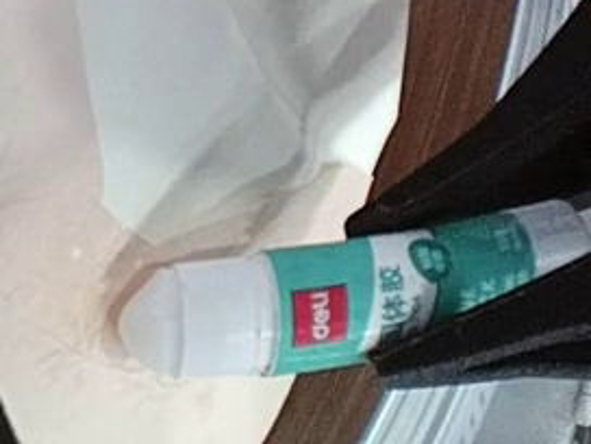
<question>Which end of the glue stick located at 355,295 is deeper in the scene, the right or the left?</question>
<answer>Right</answer>
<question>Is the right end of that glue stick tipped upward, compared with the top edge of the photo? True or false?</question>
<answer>True</answer>
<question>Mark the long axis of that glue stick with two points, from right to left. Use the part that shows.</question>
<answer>588,221 and 119,339</answer>
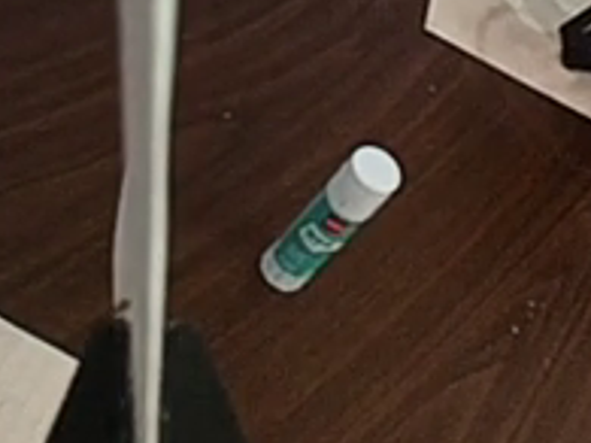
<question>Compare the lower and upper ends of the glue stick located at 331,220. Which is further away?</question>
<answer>Lower</answer>
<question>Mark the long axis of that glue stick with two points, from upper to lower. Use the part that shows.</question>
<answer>390,154 and 271,284</answer>
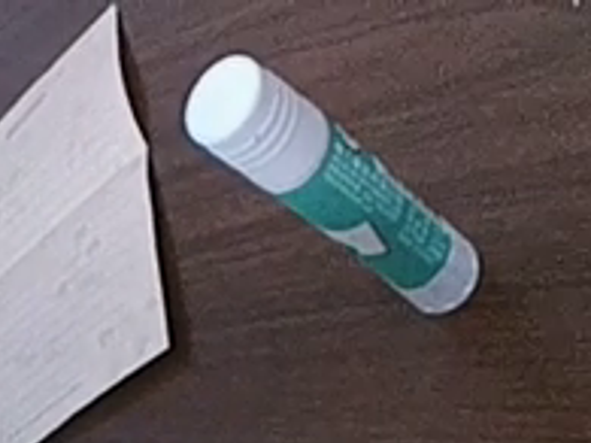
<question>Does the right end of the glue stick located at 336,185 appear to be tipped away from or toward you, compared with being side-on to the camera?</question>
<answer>Away</answer>
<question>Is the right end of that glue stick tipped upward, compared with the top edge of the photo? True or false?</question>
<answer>False</answer>
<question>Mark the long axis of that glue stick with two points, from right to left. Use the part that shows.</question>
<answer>467,299 and 197,82</answer>
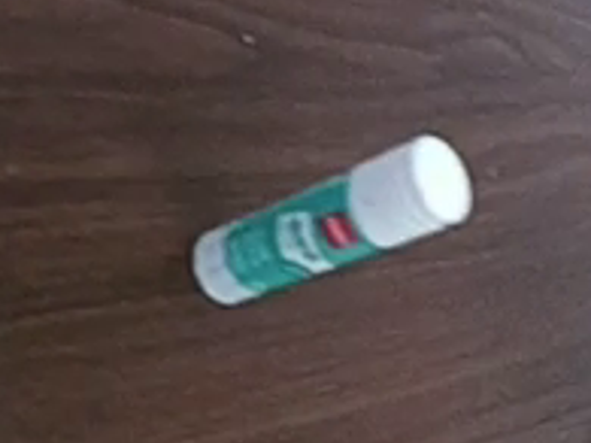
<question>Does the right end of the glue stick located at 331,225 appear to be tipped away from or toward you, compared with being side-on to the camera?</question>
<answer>Toward</answer>
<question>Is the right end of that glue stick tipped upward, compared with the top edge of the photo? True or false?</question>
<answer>True</answer>
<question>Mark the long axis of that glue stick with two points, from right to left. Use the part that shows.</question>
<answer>467,172 and 196,277</answer>
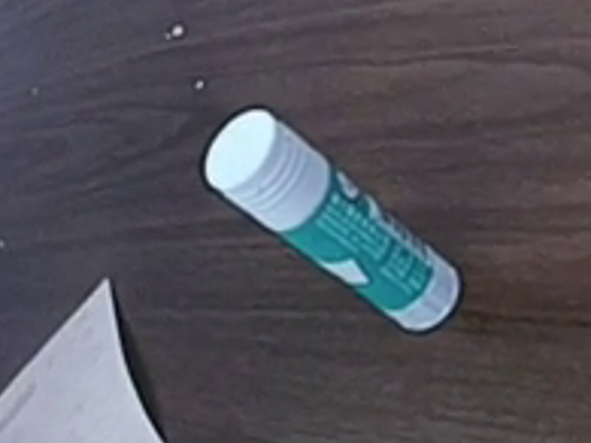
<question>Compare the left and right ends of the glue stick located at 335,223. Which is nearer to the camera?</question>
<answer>Left</answer>
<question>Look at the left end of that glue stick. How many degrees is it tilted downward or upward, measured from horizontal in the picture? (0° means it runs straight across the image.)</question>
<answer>39° up</answer>
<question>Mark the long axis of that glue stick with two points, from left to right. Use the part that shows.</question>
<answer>219,132 and 449,315</answer>
